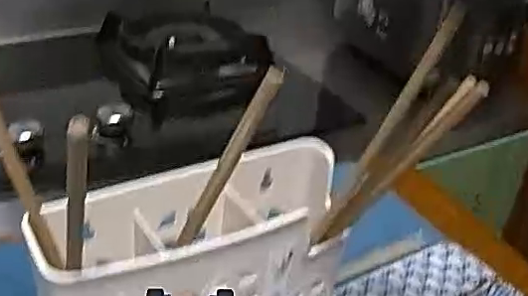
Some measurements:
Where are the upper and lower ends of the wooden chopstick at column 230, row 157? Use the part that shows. column 279, row 67 and column 180, row 248
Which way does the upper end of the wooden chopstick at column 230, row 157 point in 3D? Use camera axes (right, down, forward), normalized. (0.46, -0.81, -0.36)
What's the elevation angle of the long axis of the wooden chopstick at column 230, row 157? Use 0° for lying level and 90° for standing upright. 67 degrees
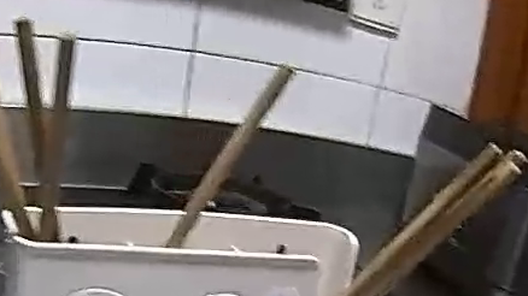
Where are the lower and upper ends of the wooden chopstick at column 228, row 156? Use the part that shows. column 168, row 248 and column 288, row 66
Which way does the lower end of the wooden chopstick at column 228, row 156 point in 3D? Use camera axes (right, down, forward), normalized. (-0.55, 0.82, 0.12)
